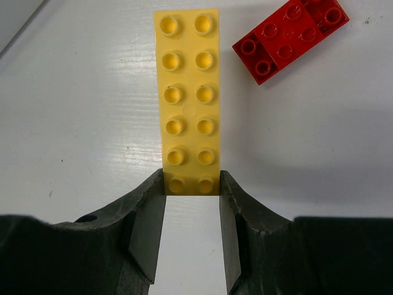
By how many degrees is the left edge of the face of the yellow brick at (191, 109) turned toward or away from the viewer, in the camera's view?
Away from the viewer by 5 degrees
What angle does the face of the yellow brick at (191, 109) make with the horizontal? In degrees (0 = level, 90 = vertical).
9 degrees
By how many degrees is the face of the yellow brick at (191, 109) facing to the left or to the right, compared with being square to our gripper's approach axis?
To the left by 3 degrees
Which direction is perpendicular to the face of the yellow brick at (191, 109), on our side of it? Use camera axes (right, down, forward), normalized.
x=-0.07, y=0.26, z=-0.96
